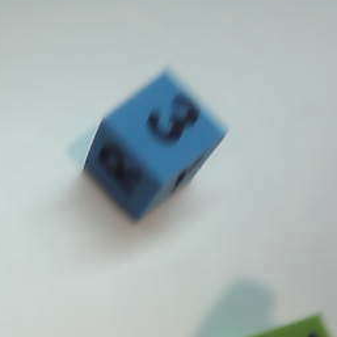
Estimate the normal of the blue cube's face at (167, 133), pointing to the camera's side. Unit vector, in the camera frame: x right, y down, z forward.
x=0.32, y=-0.43, z=-0.84
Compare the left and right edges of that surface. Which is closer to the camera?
the left edge
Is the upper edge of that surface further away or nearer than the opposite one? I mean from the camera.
further away
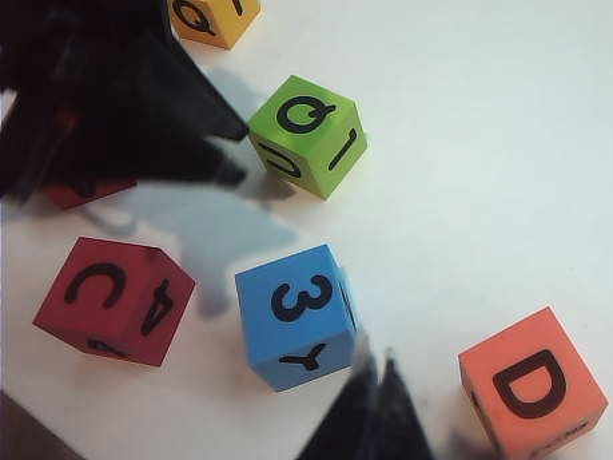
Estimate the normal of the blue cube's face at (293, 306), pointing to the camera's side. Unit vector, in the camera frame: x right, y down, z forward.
x=-0.24, y=-0.47, z=-0.85
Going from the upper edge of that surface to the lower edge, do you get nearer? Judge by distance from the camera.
yes
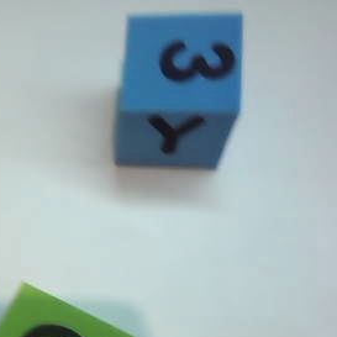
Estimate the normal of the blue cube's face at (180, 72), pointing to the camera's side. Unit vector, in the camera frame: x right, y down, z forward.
x=0.10, y=-0.45, z=-0.89
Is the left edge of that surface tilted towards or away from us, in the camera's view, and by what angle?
7 degrees towards us
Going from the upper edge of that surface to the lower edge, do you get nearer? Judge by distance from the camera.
yes
